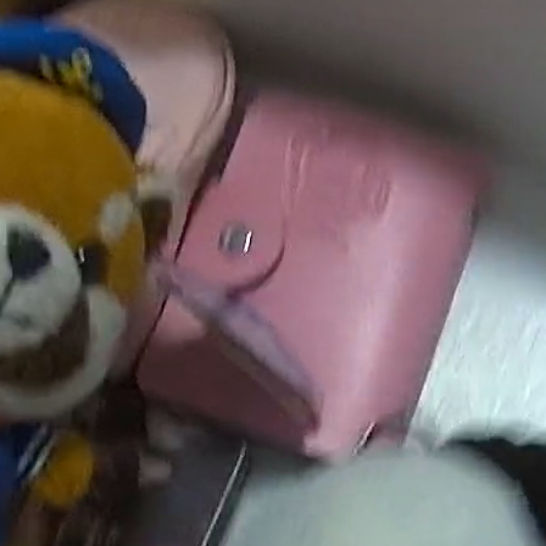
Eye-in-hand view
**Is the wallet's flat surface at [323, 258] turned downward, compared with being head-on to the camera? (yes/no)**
No.

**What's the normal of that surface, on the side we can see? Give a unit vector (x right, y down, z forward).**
[-0.03, -0.38, -0.93]

